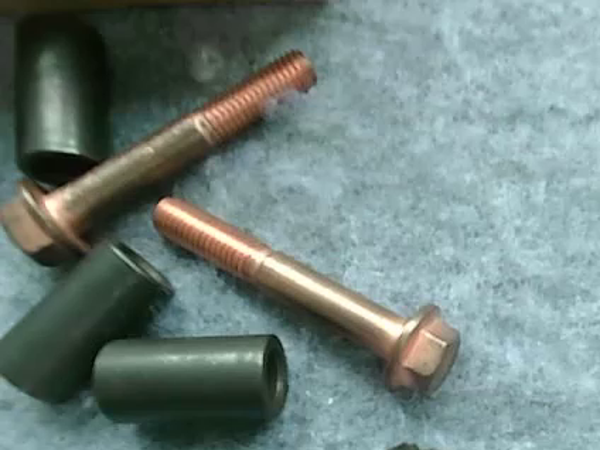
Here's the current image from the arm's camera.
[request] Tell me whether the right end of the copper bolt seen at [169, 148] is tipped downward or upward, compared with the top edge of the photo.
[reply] upward
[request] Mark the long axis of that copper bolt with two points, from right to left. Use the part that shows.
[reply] [310, 63] and [15, 243]
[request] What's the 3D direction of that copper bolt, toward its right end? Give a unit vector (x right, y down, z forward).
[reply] [0.82, -0.56, 0.12]
